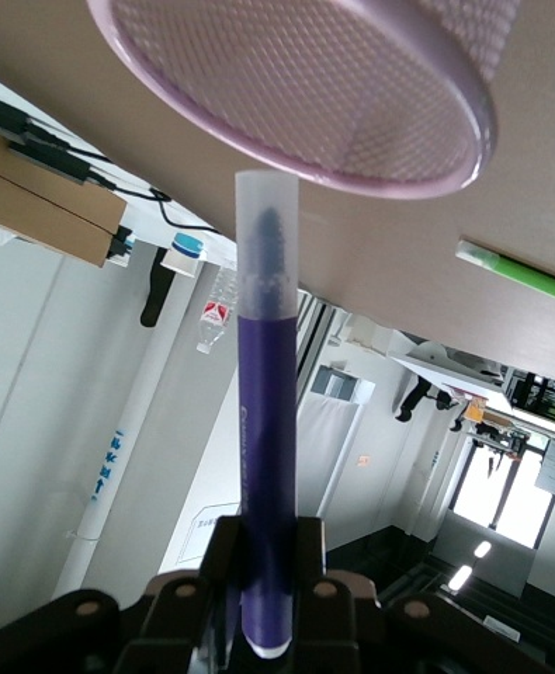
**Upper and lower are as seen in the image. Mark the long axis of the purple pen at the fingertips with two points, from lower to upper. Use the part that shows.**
(x=267, y=658) and (x=269, y=171)

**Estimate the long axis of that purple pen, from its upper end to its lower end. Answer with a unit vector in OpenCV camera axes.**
[-0.01, 0.99, 0.17]

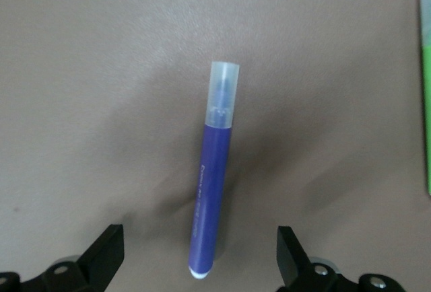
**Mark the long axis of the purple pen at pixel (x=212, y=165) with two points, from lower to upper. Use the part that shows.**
(x=198, y=278) and (x=225, y=62)

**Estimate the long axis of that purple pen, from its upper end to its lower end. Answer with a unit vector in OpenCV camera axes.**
[-0.12, 0.97, 0.20]

